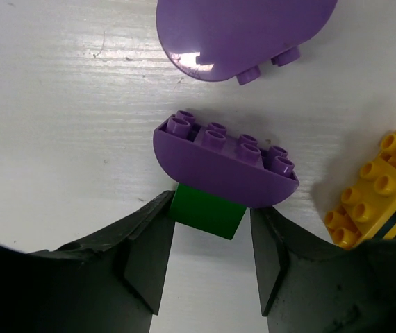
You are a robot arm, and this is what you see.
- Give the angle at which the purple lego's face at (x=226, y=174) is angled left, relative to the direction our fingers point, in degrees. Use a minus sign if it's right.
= 4
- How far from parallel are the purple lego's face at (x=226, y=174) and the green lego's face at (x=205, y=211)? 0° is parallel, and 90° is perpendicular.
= 0 deg
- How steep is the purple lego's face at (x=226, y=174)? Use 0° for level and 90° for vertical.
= 1 deg
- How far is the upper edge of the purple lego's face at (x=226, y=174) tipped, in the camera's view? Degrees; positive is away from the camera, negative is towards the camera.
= -24
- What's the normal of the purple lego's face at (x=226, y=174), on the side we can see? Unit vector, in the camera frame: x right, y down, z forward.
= [-0.16, 0.39, -0.91]
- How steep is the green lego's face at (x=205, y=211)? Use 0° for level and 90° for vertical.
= 1 deg
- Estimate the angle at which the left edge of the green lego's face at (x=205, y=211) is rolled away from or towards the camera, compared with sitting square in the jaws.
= away from the camera by 4 deg
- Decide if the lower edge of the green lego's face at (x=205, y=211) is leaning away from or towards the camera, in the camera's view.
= away from the camera
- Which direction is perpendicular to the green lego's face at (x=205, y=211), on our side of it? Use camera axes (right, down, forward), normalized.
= [-0.16, 0.38, -0.91]
